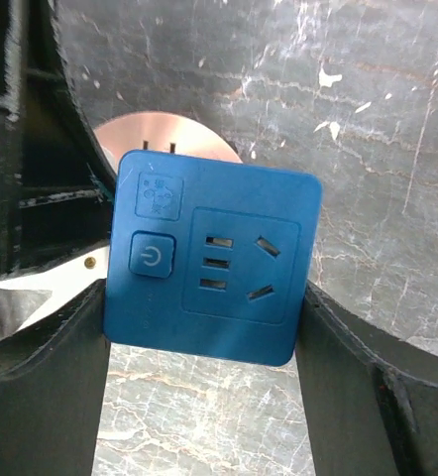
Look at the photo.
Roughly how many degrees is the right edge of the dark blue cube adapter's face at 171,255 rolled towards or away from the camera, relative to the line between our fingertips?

2 deg towards the camera

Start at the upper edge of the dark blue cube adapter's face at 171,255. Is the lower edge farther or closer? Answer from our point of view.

farther

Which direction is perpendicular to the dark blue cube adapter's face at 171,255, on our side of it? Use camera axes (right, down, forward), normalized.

[-0.01, 0.14, -0.99]

